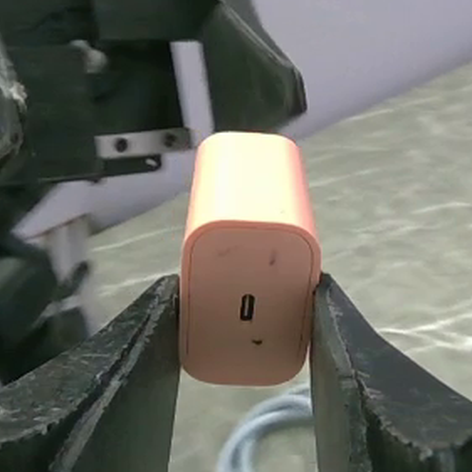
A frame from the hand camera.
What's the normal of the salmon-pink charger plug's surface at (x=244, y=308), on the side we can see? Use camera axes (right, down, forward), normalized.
x=-0.01, y=0.52, z=-0.86
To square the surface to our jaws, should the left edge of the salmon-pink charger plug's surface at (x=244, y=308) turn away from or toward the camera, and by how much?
turn it 3° away from the camera
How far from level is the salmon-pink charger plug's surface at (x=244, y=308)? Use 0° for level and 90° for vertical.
87°
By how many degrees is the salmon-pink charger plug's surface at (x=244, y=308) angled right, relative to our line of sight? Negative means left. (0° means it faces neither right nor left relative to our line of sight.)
0
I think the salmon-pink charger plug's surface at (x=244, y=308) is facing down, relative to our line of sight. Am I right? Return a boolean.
true
